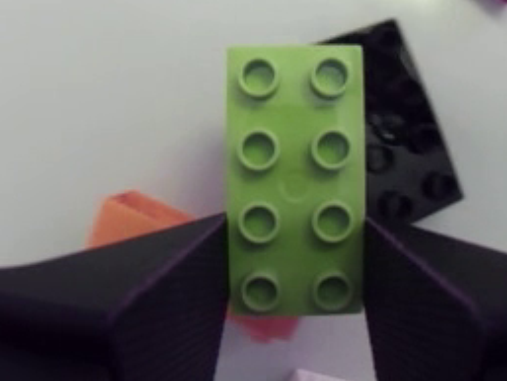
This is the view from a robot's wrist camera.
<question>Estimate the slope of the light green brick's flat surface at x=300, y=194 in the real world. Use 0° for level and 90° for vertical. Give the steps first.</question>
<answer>Normal (right, down, forward): x=-0.11, y=0.17, z=-0.98
Up: x=0.00, y=0.08, z=-1.00
Result: 8 degrees.</answer>
